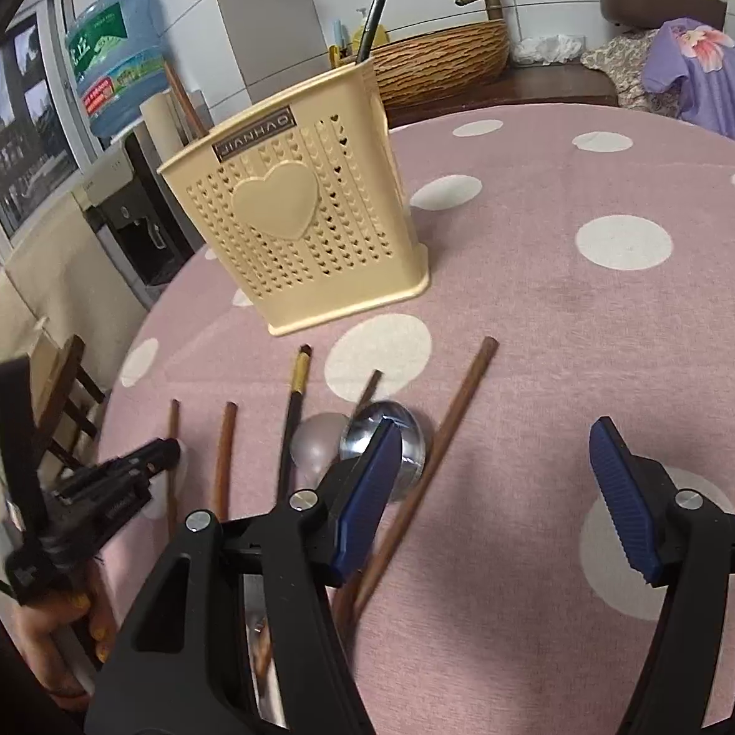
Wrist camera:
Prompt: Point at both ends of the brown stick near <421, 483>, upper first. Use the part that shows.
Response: <494, 338> and <349, 625>

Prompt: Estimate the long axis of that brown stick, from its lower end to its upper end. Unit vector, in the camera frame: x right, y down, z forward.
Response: (0.53, -0.78, 0.34)

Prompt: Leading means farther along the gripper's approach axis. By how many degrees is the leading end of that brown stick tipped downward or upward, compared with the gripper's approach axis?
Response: 37 degrees up.

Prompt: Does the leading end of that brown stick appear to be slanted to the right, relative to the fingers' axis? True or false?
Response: True.

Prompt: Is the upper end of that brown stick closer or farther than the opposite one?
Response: Farther.

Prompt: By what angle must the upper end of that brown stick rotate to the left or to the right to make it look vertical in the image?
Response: Turn it 27 degrees left.

